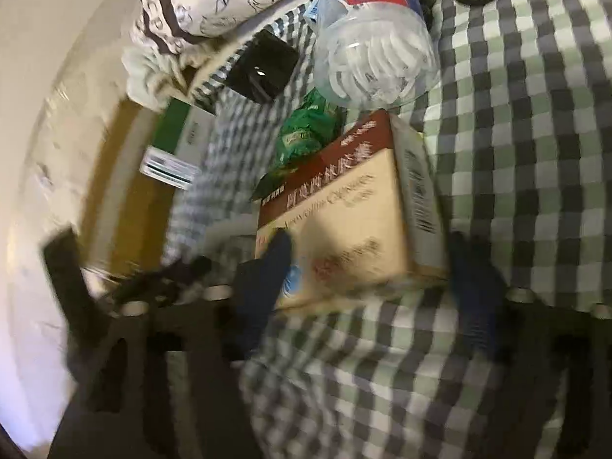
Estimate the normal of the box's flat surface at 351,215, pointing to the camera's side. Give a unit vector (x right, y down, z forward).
x=-0.78, y=-0.21, z=-0.59
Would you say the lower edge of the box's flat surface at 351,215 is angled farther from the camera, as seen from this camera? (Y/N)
N
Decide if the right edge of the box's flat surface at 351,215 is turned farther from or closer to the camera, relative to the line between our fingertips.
Closer to the camera.
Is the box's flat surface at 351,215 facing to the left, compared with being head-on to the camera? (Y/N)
Y
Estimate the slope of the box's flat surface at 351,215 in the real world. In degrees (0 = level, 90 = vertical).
2°.
